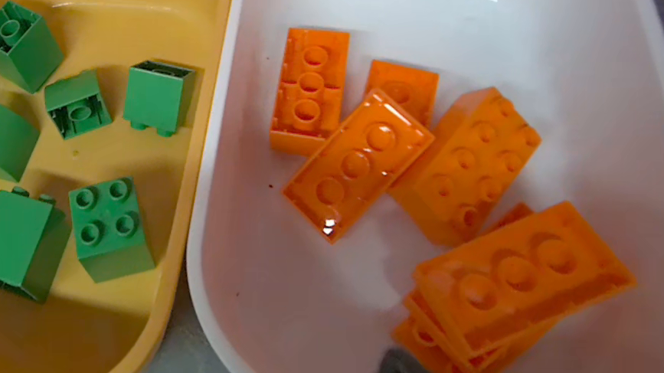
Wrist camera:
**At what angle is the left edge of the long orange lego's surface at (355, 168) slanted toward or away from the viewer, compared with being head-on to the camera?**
8° toward

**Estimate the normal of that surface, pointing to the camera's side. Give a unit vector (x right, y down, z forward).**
(0.09, -0.01, -1.00)

